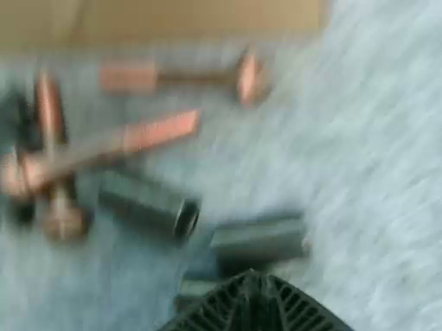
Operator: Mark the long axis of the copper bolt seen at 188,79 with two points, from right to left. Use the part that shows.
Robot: 270,80 and 98,77
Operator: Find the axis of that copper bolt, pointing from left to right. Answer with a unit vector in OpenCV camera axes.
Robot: (0.90, 0.06, -0.44)
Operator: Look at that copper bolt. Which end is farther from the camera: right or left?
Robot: the left end
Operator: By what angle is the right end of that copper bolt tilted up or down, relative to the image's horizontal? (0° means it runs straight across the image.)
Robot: 1° down
